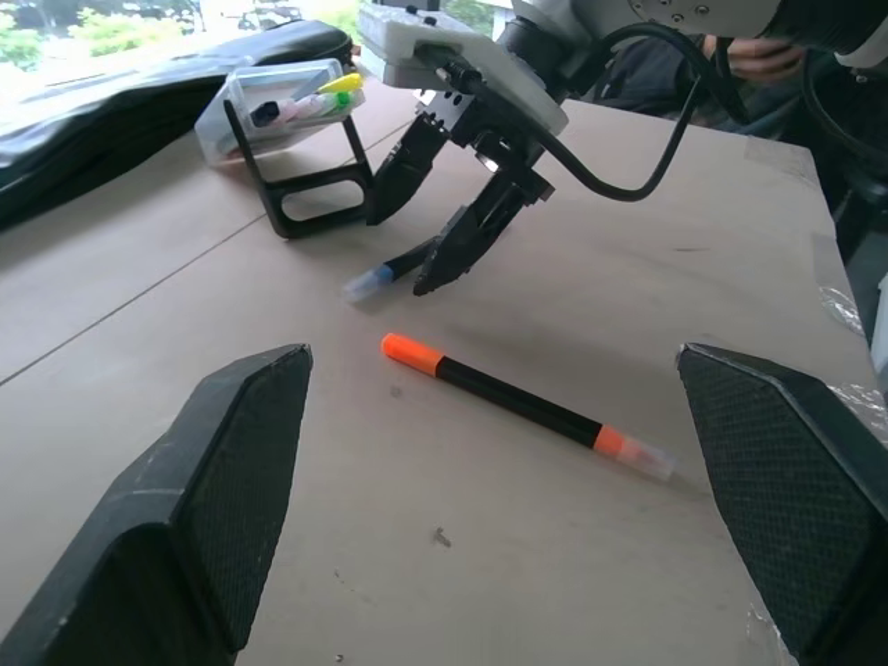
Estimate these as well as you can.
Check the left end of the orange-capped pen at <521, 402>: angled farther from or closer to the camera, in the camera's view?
Farther from the camera.
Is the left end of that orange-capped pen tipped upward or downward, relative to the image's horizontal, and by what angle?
Upward by 24°.
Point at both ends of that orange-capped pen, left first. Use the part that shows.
<382, 341> and <673, 469>
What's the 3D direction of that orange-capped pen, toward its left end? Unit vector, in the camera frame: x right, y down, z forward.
[-0.87, -0.36, 0.34]
